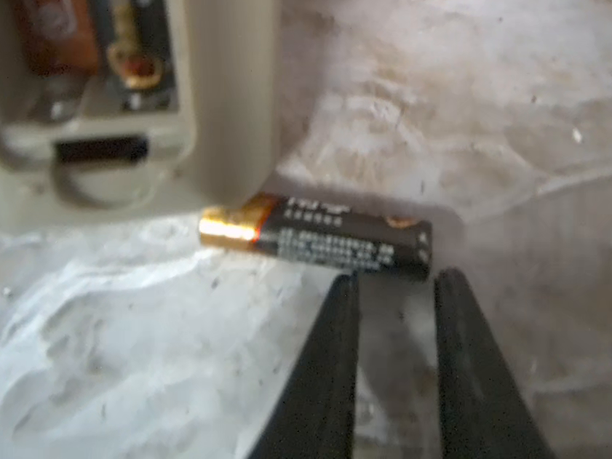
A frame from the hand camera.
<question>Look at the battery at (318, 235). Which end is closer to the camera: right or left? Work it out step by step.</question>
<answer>Ends: left (201, 216); right (432, 253)
Axis, right to left (right, down, forward): (-0.97, -0.17, 0.18)
Result: the right end</answer>
